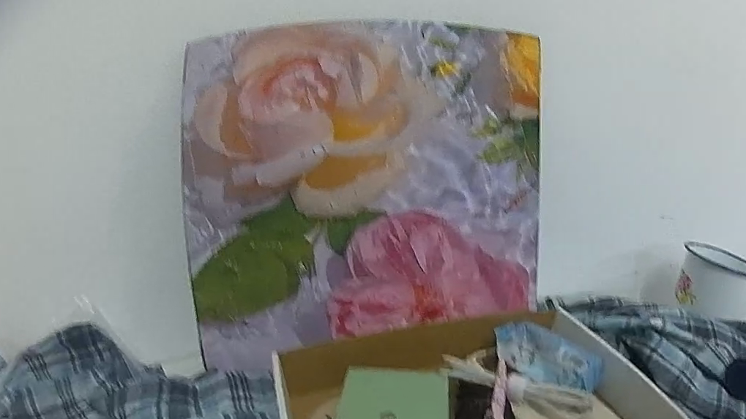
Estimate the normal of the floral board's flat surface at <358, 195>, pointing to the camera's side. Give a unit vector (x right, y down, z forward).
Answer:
(0.15, -0.04, -0.99)
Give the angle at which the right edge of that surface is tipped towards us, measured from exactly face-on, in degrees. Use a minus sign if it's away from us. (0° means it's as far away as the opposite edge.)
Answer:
-7
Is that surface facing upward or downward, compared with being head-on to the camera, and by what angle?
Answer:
up by 4°
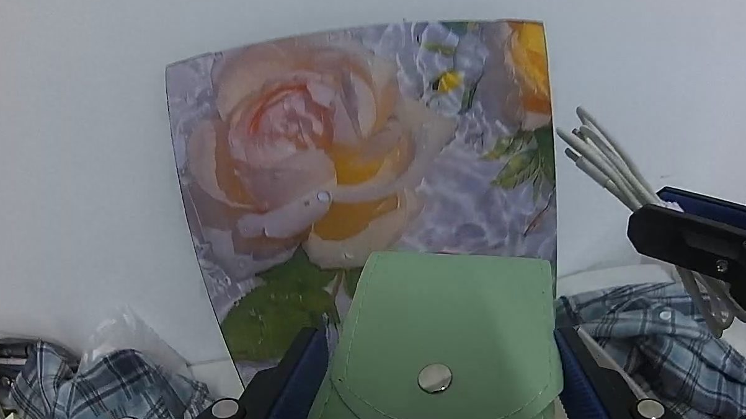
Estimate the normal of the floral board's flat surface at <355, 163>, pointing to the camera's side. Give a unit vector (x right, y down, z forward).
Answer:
(0.10, 0.20, -0.97)
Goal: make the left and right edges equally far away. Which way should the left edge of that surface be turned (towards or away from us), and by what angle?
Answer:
turn it away from us by 3°
